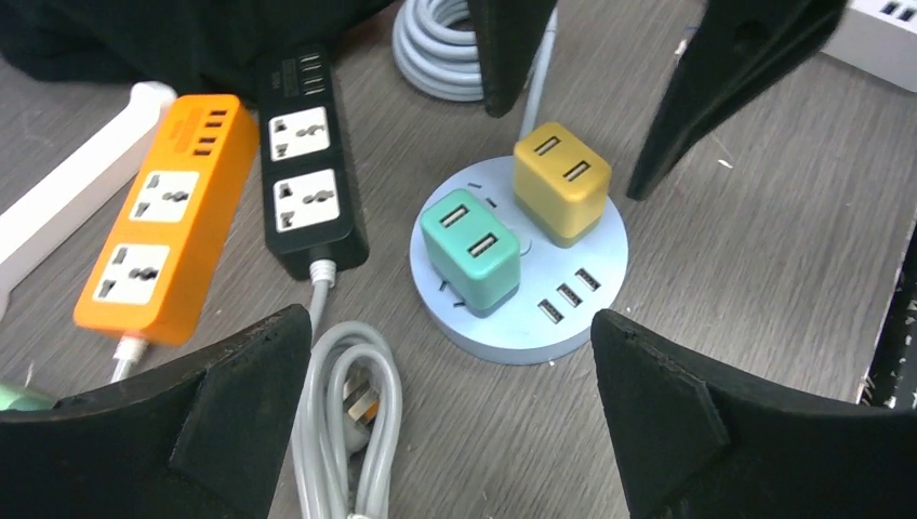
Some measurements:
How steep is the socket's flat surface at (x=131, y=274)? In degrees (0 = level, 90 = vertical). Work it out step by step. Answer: Normal (right, down, forward): x=-0.09, y=-0.42, z=-0.90
Up: x=-0.11, y=-0.43, z=-0.90
Result: 2°
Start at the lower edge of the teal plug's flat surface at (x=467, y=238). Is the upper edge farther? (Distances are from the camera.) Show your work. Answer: Normal (right, down, forward): x=-0.07, y=-0.42, z=-0.90
Result: yes
